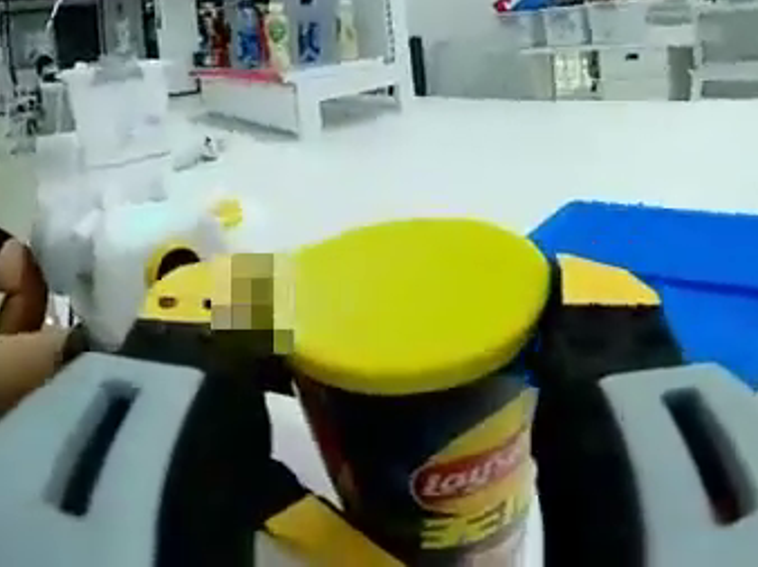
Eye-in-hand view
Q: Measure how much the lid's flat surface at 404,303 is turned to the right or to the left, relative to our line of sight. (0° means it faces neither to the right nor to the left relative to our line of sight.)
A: 2° left
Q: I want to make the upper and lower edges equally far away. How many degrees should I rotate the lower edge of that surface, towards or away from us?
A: turn it 48° away from us
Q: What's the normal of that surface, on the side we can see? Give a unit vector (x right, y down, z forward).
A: (-0.04, -0.78, -0.63)
